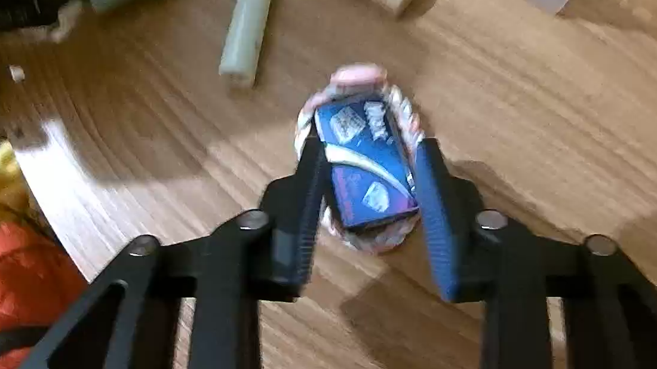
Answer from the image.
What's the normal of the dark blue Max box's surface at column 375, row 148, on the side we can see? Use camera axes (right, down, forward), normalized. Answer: (0.02, -0.31, -0.95)
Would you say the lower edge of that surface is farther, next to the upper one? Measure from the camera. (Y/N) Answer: N
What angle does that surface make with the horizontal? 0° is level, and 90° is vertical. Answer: 8 degrees
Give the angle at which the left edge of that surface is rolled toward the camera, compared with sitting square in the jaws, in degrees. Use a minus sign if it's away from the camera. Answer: 6
